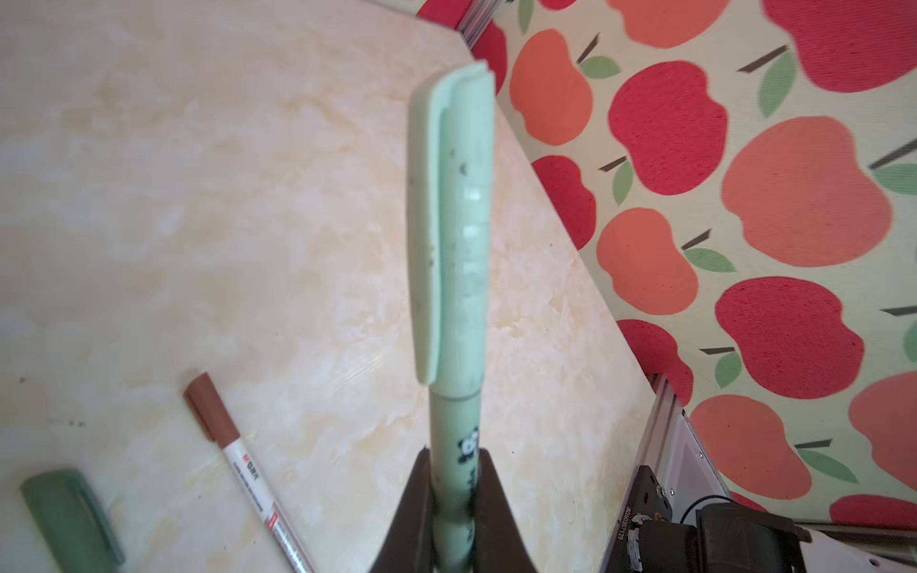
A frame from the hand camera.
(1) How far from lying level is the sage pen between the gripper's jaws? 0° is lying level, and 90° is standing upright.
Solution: 35°
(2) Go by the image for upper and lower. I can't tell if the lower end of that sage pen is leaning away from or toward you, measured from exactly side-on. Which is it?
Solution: away from me
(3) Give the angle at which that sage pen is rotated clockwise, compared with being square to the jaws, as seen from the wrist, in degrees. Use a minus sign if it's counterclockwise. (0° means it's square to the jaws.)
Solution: -1
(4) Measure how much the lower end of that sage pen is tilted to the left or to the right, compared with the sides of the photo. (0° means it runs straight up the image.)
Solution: to the right by 1°
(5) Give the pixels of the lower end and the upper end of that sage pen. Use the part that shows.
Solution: [455, 572] and [447, 62]
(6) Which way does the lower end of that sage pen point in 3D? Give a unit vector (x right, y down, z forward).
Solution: x=0.01, y=0.94, z=0.34
